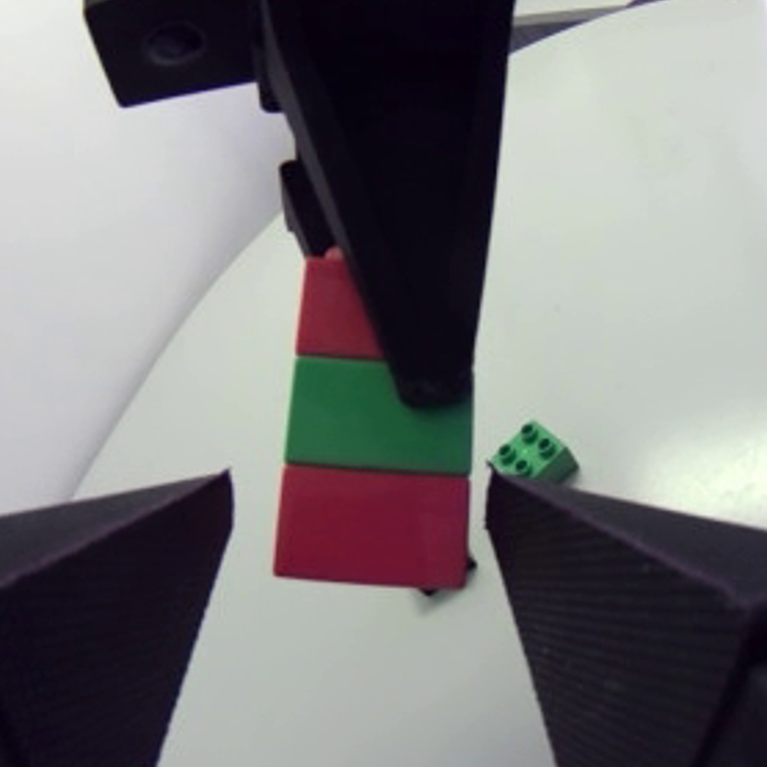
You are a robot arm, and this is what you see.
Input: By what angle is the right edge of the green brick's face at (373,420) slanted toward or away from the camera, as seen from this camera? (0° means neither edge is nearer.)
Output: 1° away
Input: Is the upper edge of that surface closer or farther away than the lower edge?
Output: farther away
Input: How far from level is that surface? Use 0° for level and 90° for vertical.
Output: 49°
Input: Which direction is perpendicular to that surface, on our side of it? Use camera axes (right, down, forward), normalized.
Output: x=0.03, y=-0.22, z=-0.98
